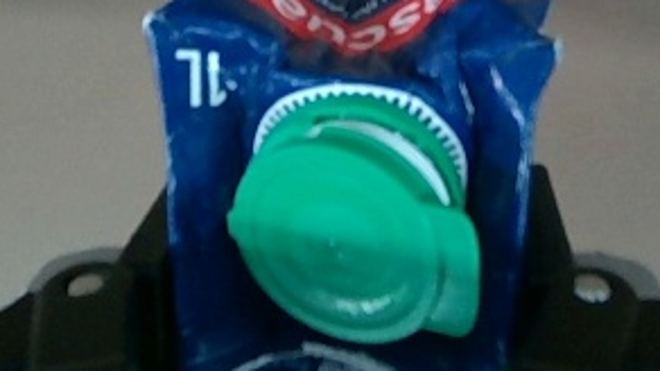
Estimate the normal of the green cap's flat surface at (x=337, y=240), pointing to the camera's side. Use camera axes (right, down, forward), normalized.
(-0.32, 0.49, -0.81)
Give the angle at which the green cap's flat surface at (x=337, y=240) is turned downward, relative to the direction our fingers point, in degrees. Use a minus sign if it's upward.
5
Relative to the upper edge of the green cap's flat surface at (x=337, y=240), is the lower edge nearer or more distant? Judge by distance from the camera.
More distant
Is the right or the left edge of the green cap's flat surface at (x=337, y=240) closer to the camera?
Right
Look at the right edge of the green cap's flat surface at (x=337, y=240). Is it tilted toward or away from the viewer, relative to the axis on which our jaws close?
Toward
